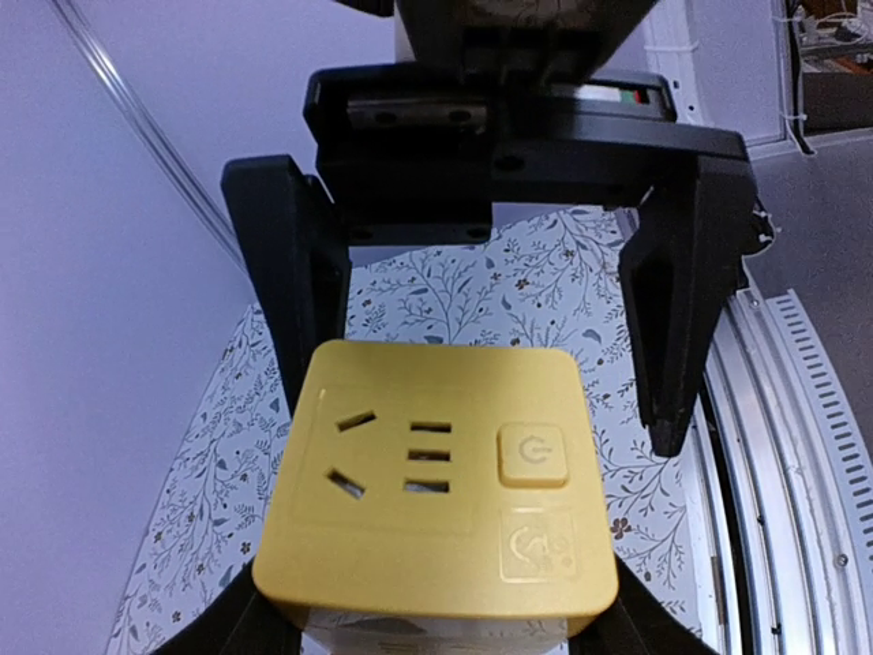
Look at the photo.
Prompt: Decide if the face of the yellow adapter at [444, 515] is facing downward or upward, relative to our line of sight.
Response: Upward.

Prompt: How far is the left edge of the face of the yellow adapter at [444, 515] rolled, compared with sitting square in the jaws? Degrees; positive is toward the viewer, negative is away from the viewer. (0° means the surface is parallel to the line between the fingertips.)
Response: 0

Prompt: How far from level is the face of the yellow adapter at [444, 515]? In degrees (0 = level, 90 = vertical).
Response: 24 degrees.

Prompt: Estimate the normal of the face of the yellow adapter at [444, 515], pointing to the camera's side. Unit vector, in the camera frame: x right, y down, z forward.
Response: (0.00, -0.73, -0.69)

